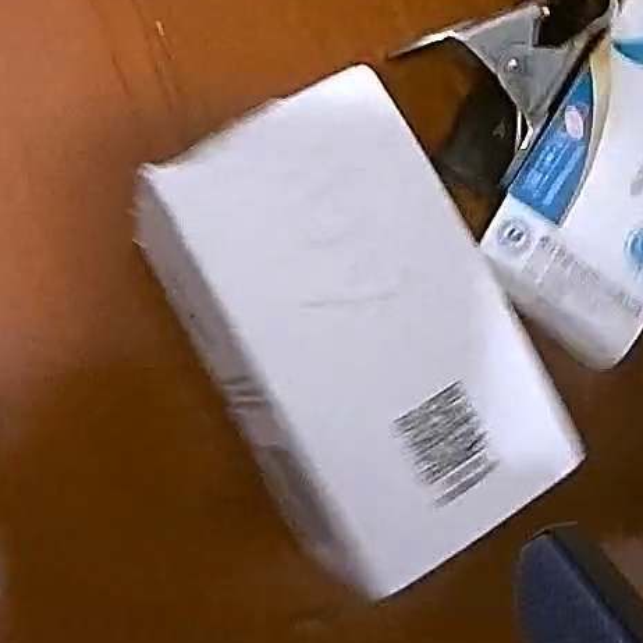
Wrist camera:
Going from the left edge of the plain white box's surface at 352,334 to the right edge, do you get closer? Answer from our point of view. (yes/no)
No.
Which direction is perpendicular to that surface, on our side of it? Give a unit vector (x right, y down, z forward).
x=0.22, y=-0.05, z=-0.97
